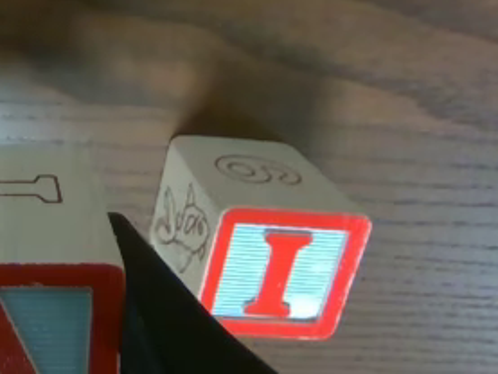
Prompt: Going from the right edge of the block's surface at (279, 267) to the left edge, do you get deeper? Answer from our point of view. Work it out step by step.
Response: Normal (right, down, forward): x=0.38, y=0.50, z=-0.78
Result: No.

